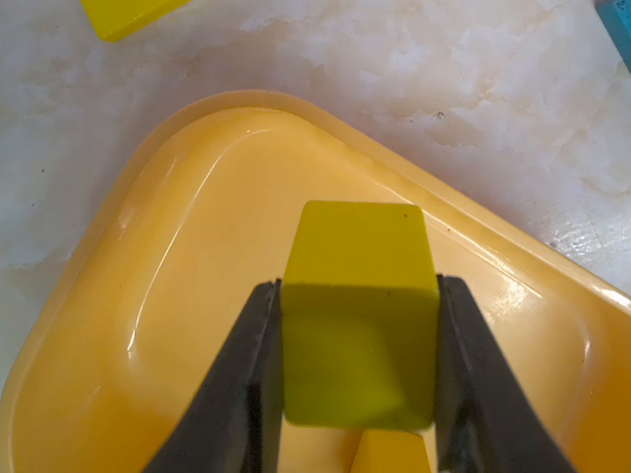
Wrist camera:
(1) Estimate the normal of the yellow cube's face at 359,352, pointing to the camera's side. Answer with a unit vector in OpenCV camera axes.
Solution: [-0.12, 0.42, -0.90]
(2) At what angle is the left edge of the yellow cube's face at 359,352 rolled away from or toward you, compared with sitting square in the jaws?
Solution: 3 degrees away
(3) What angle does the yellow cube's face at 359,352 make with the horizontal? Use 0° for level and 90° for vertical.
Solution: 10 degrees
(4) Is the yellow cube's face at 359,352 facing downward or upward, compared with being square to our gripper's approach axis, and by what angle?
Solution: 23 degrees up
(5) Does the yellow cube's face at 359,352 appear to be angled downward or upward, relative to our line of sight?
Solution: Down
